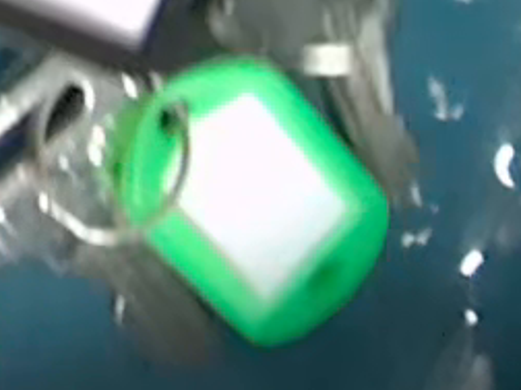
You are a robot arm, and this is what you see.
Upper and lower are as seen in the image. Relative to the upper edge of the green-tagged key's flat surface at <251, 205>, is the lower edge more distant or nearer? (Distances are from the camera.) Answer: More distant
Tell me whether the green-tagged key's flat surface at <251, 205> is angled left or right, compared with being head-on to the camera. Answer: Right
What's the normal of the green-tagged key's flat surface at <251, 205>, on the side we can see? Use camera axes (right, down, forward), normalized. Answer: (0.54, 0.57, -0.62)
